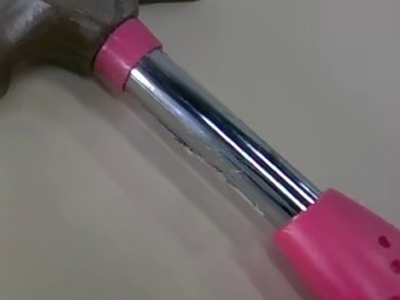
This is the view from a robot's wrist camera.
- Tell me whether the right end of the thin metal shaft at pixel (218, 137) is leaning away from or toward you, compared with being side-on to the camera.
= toward me
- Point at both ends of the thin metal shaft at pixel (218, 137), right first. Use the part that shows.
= (303, 211) and (136, 65)
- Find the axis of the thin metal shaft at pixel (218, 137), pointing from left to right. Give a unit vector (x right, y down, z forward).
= x=0.72, y=0.67, z=-0.19
